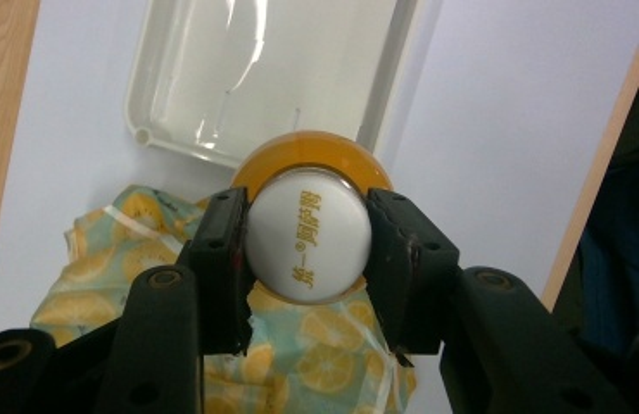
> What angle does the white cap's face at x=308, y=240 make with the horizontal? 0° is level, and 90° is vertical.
7 degrees
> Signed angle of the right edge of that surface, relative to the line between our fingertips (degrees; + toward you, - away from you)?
6
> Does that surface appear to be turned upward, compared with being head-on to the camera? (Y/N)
N
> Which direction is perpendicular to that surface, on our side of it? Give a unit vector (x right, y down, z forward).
(0.01, 0.18, -0.98)
